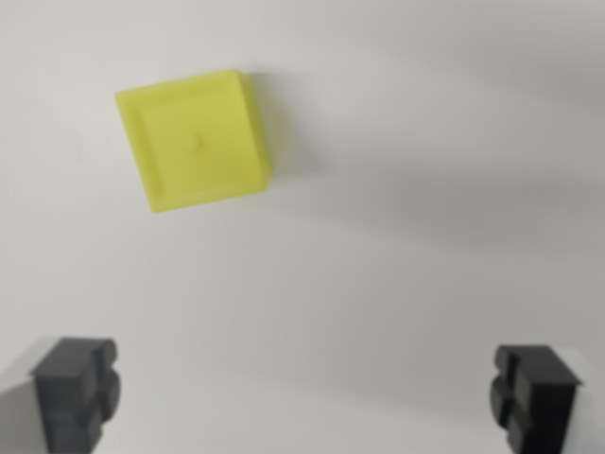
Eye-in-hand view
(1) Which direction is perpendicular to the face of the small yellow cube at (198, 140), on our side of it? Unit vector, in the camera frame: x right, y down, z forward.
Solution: (-0.02, 0.25, -0.97)
